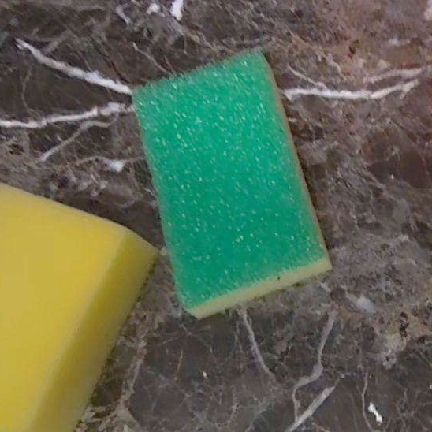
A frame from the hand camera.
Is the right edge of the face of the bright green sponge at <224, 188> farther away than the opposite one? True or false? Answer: false
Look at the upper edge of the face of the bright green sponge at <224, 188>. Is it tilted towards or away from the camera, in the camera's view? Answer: away
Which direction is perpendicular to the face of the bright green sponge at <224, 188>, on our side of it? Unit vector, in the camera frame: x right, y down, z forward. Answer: x=-0.35, y=-0.37, z=-0.86
